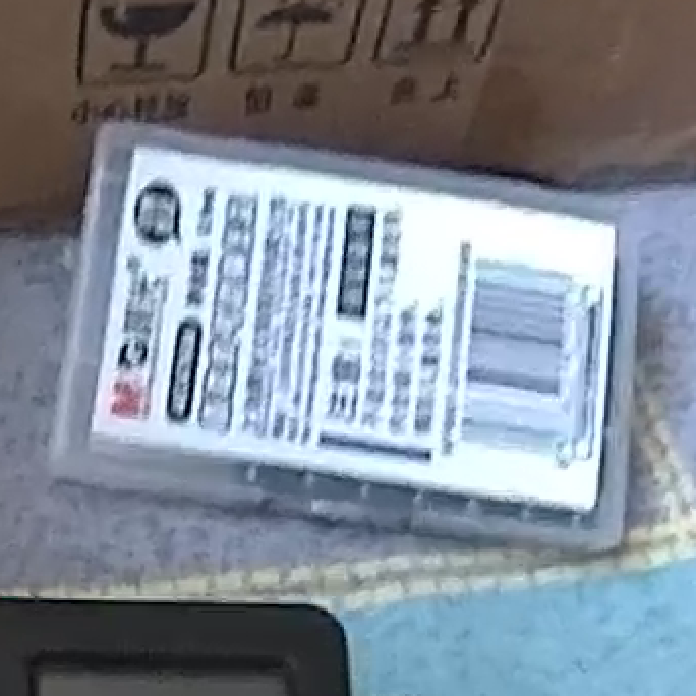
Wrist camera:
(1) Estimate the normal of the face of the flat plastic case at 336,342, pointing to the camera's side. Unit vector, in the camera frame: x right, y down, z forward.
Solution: (0.18, -0.23, -0.96)
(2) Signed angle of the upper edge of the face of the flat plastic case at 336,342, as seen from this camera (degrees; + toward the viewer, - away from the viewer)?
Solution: -14
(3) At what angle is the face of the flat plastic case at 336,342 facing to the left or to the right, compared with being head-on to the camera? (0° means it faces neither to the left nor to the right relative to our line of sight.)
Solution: To the right by 10°
